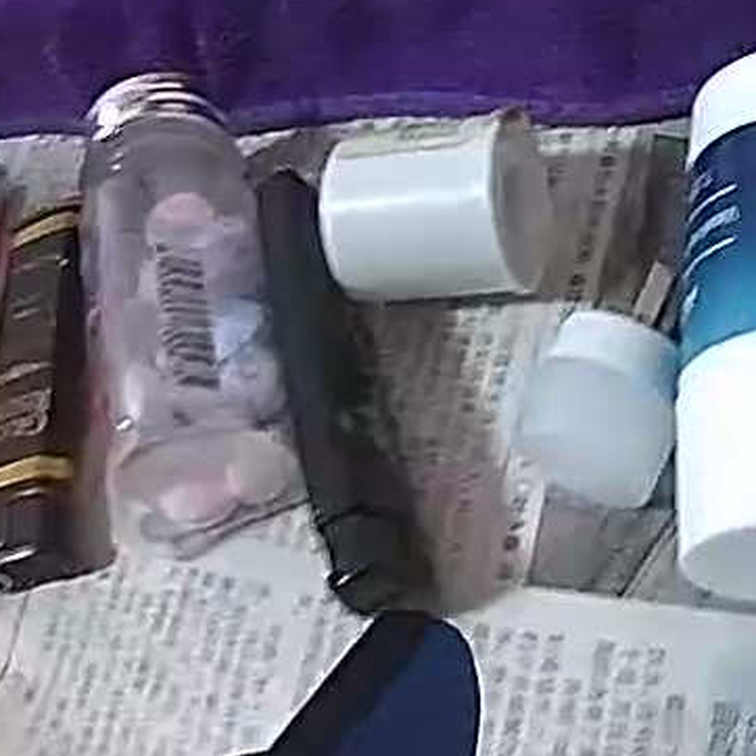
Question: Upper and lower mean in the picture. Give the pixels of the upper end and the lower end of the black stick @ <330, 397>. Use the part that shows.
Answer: <278, 169> and <398, 620>

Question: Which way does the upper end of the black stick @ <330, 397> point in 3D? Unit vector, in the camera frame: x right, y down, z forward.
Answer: (-0.24, -0.80, 0.55)

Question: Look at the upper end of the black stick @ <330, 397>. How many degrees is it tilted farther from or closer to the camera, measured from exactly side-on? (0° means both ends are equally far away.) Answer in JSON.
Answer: {"direction": "farther", "degrees": 35}

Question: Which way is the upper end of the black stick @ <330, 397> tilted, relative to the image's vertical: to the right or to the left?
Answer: Left.

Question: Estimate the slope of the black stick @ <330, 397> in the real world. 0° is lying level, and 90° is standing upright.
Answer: 1 deg.

